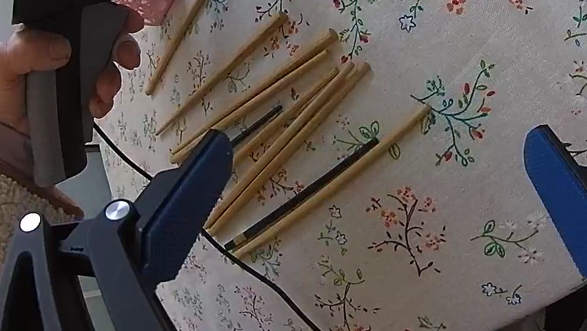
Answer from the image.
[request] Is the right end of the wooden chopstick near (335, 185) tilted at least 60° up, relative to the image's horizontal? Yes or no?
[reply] no
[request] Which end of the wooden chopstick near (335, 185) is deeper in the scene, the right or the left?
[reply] left
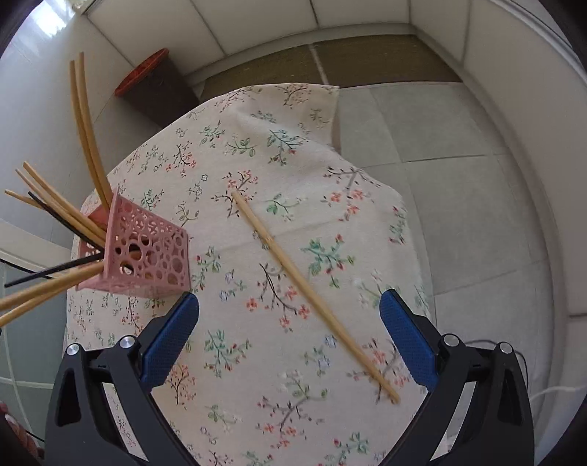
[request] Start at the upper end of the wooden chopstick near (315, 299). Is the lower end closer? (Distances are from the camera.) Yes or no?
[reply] yes
